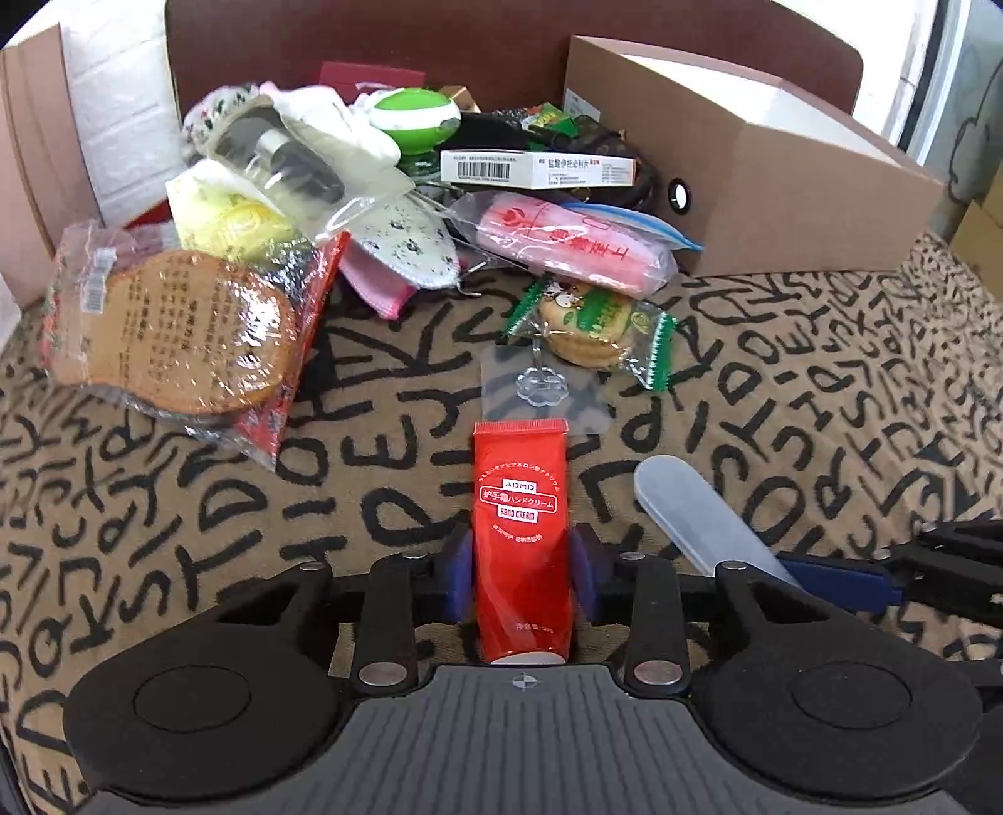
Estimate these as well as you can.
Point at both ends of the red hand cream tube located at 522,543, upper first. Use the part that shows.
517,420 and 528,665
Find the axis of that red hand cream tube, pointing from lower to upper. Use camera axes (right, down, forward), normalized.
(-0.02, -0.81, 0.58)
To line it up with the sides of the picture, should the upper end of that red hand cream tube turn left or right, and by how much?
Turn it right by 3 degrees
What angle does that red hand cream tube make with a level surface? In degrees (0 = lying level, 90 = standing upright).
4 degrees
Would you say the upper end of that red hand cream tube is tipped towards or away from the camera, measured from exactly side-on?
Away
